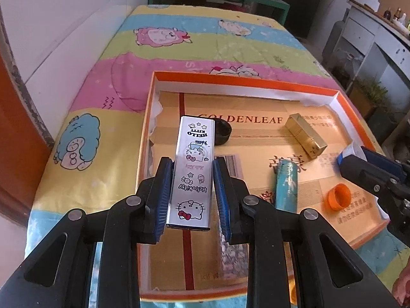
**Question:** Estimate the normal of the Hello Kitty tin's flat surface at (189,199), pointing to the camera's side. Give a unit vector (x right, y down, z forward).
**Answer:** (0.10, -0.39, -0.92)

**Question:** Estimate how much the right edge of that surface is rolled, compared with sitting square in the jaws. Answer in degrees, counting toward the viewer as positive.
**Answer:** -2

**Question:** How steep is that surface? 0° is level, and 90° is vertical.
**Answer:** 10°

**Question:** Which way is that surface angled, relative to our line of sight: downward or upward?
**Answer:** upward

